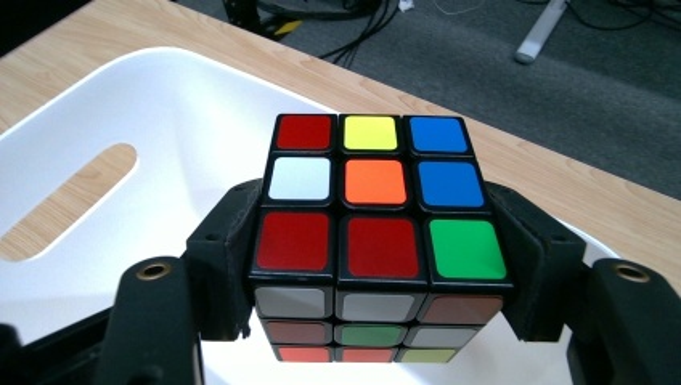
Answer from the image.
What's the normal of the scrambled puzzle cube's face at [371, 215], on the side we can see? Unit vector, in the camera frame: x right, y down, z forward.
x=0.02, y=-0.61, z=-0.80
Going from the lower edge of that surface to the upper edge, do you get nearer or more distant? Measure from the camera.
More distant
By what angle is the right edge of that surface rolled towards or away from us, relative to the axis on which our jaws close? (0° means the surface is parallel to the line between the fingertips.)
0 deg
